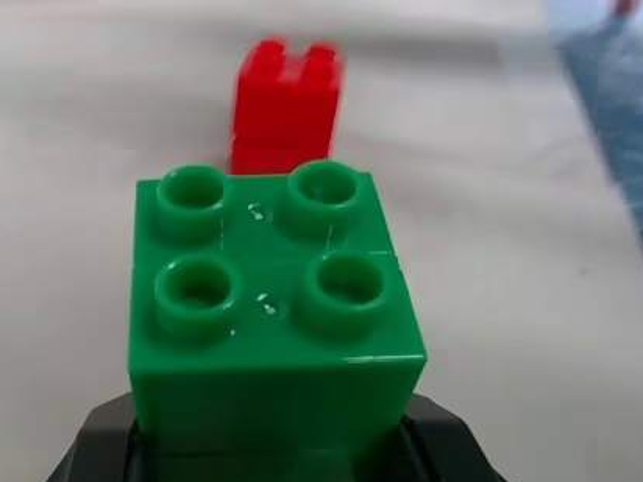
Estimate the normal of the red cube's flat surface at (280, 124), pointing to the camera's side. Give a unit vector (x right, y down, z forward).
[0.01, 0.45, -0.89]
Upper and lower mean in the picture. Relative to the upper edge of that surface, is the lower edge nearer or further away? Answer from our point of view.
Further away.
